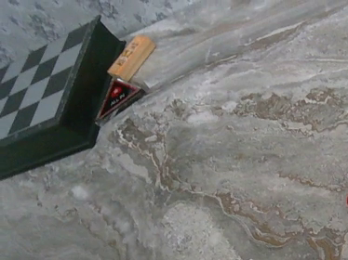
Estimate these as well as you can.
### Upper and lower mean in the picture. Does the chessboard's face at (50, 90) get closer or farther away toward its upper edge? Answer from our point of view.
farther away

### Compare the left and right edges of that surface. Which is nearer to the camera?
right

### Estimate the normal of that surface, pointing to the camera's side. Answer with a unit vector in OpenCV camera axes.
[-0.62, -0.57, -0.54]

